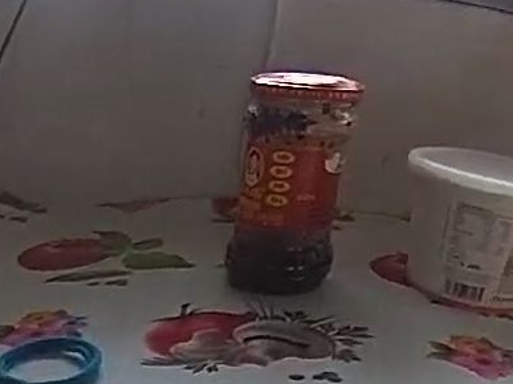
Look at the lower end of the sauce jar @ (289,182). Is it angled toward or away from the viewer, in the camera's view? Away.
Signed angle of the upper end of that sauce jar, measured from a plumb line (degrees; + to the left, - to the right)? -1
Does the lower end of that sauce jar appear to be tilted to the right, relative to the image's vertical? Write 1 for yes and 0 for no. 0
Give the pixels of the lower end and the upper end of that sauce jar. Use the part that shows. (272,293) and (311,72)
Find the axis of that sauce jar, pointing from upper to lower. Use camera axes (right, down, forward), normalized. (-0.10, 0.96, 0.26)
